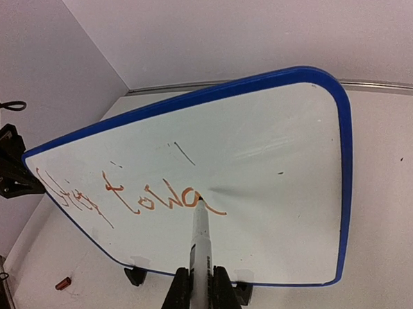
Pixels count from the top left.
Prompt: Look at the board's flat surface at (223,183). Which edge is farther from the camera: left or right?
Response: Left.

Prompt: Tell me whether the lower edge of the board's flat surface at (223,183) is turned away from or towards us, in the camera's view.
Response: Away.

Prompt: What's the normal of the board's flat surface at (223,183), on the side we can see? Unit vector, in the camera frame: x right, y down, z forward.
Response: (-0.28, 0.61, -0.74)

